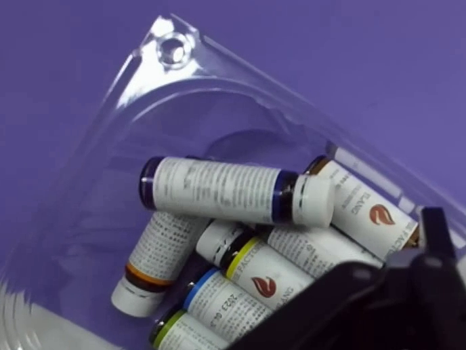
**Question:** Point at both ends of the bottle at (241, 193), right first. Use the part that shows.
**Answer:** (334, 202) and (139, 183)

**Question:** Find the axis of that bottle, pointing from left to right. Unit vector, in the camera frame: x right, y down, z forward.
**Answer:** [0.94, 0.09, -0.34]

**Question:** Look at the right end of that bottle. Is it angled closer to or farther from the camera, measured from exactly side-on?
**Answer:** Closer

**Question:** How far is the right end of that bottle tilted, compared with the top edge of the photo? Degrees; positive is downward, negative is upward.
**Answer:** 6

